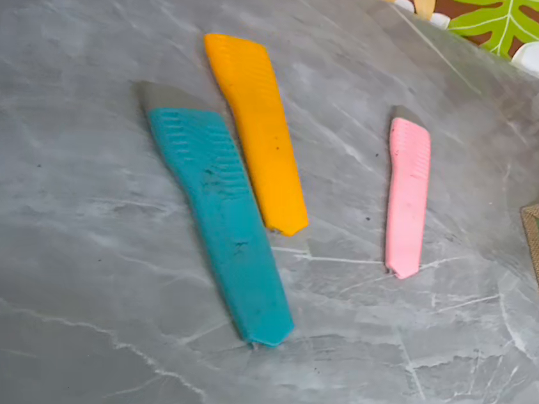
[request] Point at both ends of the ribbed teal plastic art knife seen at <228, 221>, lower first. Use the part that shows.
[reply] <275, 346> and <175, 80>
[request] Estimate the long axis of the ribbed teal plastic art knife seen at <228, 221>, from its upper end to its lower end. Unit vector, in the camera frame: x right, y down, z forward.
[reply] x=0.27, y=0.86, z=-0.44
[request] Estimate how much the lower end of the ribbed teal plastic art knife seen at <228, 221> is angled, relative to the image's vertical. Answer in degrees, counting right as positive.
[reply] 21
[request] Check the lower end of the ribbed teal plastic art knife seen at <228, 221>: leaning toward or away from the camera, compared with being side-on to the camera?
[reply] toward
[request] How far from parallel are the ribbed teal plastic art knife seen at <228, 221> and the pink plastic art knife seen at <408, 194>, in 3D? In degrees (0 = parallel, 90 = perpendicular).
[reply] 27°
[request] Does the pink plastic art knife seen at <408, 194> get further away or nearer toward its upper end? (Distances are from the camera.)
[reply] further away
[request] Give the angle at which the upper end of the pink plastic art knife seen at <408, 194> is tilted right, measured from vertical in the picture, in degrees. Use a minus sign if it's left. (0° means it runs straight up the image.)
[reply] 4
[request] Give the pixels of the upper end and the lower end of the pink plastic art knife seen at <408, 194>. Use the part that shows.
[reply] <414, 108> and <402, 278>
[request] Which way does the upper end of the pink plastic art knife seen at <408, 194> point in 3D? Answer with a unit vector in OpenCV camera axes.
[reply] x=0.19, y=-0.82, z=0.55
